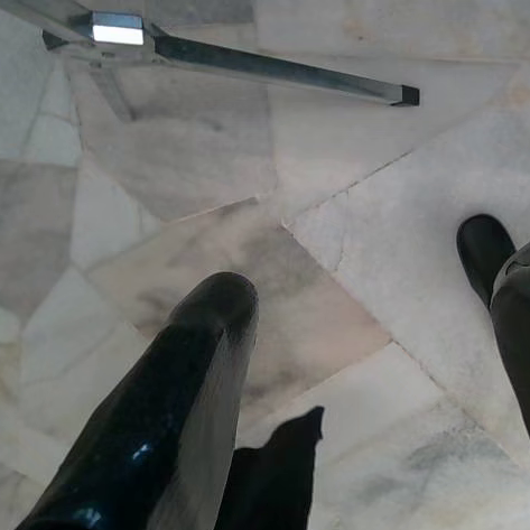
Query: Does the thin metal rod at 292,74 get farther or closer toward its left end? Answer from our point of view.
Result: Closer.
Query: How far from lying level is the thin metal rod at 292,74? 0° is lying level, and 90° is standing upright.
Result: 56°.
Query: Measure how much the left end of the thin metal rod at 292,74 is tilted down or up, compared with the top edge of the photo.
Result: Up by 11°.
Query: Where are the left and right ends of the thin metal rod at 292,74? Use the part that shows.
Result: 154,48 and 419,99
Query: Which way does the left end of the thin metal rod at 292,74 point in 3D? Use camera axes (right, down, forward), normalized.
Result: [-0.80, 0.15, -0.58]
